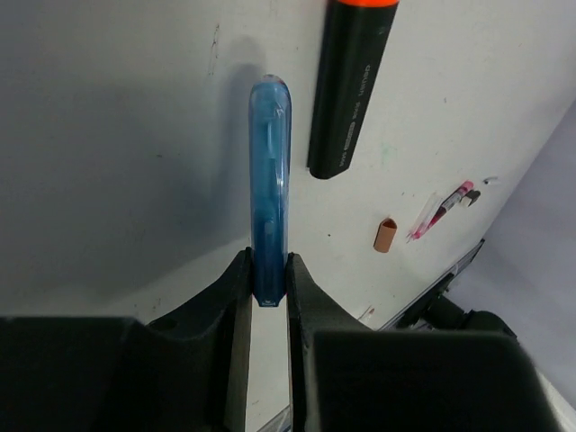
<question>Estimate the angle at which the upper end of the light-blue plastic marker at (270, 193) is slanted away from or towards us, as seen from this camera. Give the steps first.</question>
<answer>Ends: upper (273, 75); lower (267, 306)
Axis, lower to upper (right, down, forward): (0.05, -0.89, -0.46)
Result: Towards by 26 degrees.</answer>
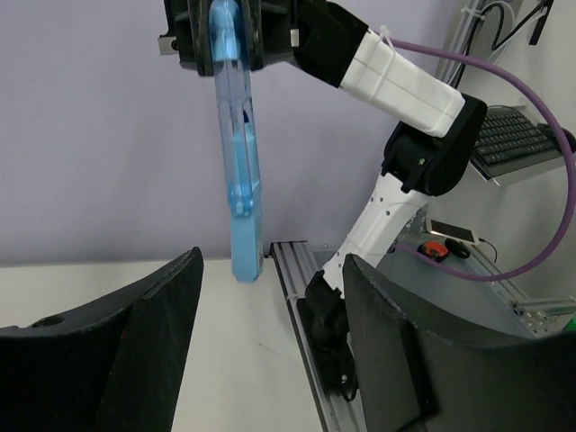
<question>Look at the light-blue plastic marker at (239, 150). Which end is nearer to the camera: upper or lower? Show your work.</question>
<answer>Ends: lower (253, 281); upper (224, 0)
Axis, upper to lower (right, down, forward): (0.05, 0.93, 0.35)
Result: Upper.</answer>
